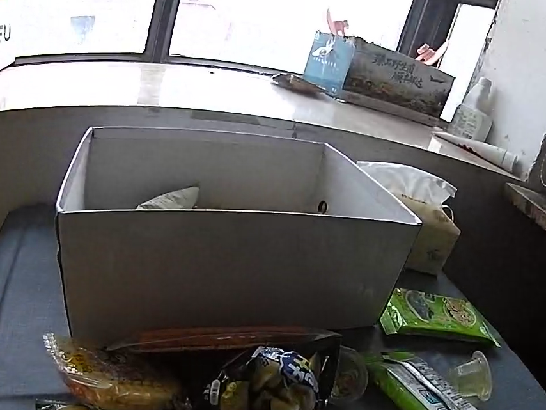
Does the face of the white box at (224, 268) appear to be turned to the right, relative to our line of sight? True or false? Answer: true
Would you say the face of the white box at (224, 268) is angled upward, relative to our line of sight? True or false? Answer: false
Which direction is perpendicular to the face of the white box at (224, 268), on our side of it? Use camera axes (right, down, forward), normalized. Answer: (0.31, 0.44, -0.84)
